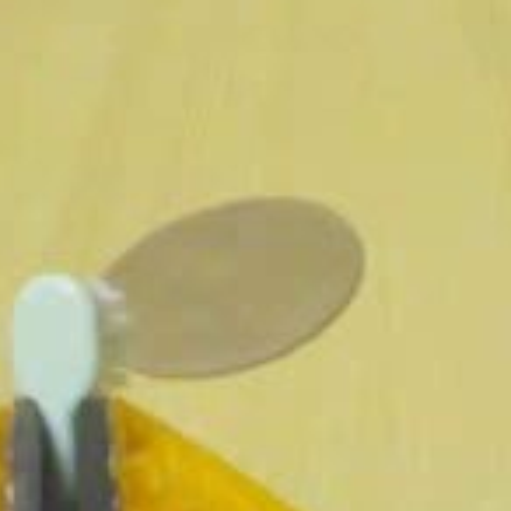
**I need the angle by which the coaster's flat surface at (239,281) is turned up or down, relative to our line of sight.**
49° up

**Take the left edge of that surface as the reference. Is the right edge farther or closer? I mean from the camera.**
closer

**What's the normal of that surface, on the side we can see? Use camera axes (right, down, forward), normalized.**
(-0.29, -0.73, -0.62)

